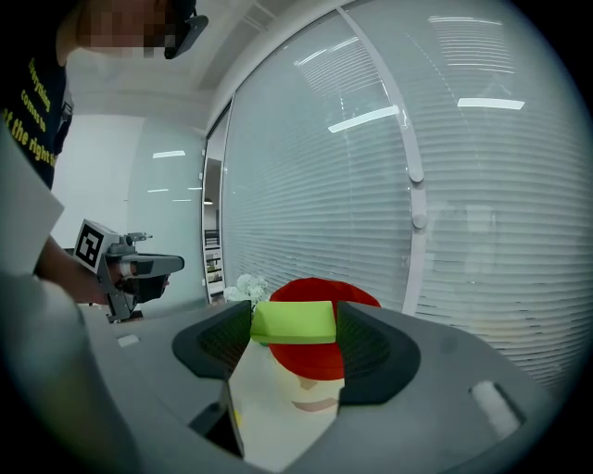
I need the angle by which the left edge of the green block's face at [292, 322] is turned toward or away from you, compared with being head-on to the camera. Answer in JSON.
{"direction": "away", "degrees": 4}
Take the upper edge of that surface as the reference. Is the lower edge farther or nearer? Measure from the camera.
nearer
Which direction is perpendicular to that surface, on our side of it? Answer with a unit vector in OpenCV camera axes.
[-0.04, -0.74, -0.67]
